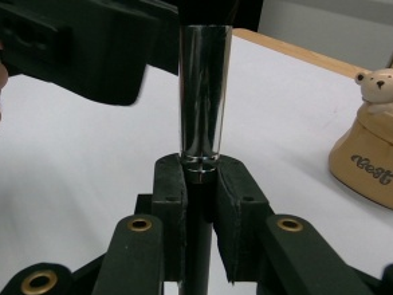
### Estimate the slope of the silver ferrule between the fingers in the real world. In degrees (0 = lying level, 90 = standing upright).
73°

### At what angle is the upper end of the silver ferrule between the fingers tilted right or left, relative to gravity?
1° left

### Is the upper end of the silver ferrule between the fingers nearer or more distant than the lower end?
nearer

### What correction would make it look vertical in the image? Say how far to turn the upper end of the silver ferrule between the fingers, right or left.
turn it 2° left

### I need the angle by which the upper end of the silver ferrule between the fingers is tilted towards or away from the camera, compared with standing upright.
17° away

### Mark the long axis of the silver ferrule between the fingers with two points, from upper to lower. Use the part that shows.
<206, 25> and <200, 182>

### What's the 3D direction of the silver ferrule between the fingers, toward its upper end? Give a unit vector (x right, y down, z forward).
[0.03, -0.93, -0.37]

